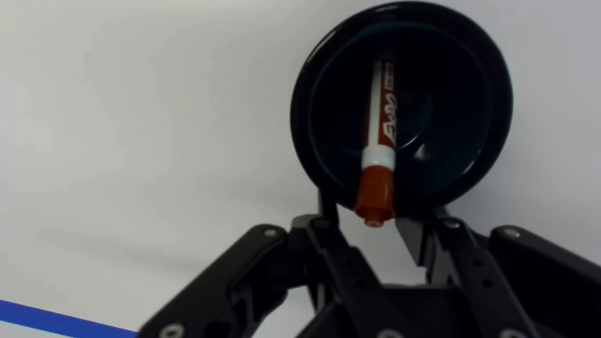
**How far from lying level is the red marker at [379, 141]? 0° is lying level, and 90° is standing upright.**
45 degrees.

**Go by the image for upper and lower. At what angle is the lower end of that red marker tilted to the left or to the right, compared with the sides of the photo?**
Left by 4 degrees.

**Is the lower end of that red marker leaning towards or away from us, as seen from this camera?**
Towards.

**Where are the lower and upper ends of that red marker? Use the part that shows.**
[372, 227] and [386, 51]

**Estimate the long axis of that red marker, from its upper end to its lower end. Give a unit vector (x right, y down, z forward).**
x=-0.17, y=0.86, z=-0.48

